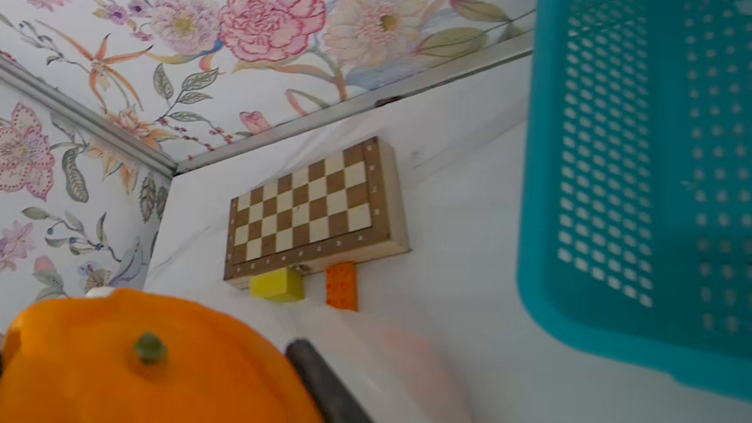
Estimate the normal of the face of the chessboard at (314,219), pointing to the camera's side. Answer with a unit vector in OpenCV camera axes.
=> [-0.54, -0.37, -0.76]
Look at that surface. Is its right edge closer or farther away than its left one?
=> Closer.
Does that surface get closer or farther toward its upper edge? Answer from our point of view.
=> Farther.
